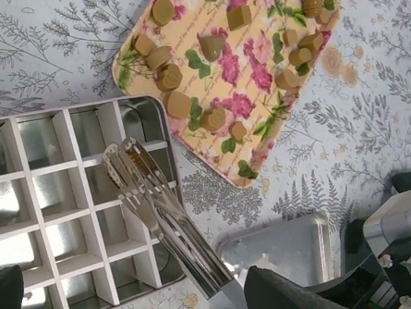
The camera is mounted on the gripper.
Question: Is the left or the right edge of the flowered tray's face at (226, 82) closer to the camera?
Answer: left

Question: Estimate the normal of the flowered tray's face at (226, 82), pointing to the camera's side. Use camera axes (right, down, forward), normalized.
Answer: [0.57, -0.06, -0.82]

